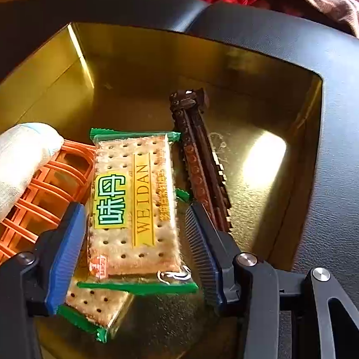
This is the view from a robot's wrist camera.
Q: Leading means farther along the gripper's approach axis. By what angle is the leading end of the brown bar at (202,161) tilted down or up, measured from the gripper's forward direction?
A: 43 degrees up
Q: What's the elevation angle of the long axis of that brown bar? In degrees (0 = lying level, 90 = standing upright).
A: 6 degrees
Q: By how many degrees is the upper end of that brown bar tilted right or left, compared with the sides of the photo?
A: 17 degrees left
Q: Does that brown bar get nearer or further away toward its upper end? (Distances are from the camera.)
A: Further away
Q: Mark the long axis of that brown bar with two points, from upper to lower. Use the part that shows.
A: (179,90) and (222,233)
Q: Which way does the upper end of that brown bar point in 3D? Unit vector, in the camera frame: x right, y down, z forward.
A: x=-0.22, y=-0.90, z=0.37
